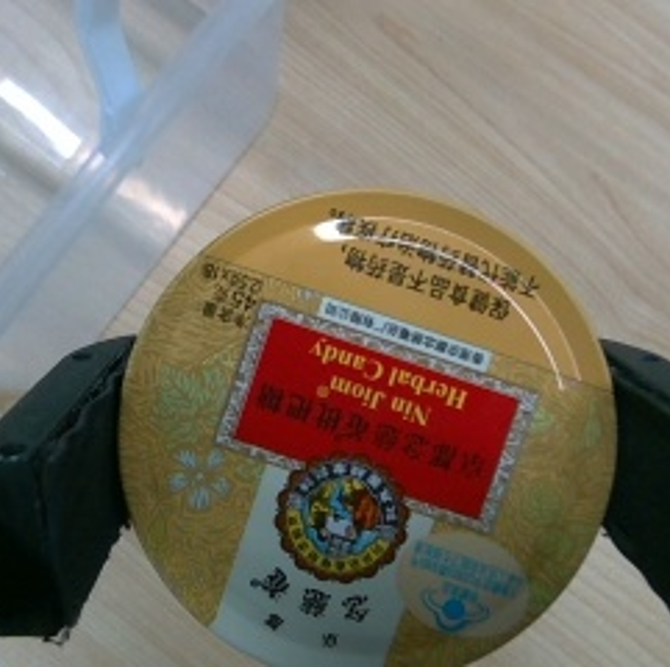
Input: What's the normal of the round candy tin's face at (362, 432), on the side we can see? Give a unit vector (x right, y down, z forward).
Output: x=0.03, y=0.04, z=-1.00
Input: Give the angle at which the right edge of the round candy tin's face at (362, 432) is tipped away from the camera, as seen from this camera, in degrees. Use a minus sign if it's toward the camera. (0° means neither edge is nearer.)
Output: 4
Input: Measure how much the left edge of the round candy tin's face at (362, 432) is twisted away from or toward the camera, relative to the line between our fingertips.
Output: Away by 2°
